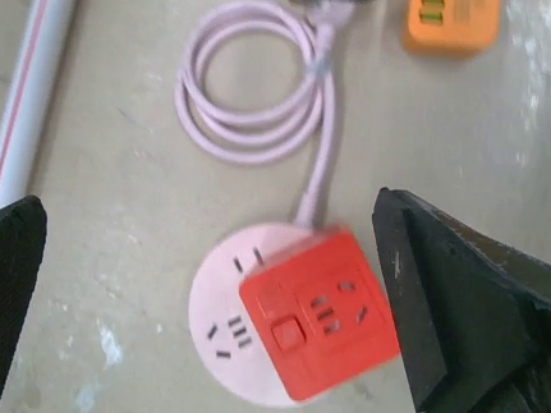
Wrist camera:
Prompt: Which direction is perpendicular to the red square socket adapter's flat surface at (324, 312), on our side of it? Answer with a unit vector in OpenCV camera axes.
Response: x=-0.10, y=0.05, z=-0.99

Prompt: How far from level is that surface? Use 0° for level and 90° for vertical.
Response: 1 deg.

